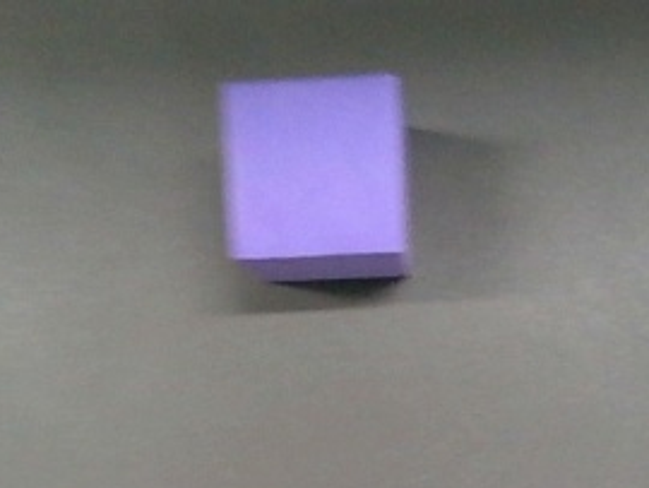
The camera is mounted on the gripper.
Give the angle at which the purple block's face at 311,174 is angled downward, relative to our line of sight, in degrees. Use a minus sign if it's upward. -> -14
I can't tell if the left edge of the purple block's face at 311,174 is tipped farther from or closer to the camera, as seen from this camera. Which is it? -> farther
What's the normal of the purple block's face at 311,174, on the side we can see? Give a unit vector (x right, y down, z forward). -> x=-0.14, y=-0.18, z=-0.97
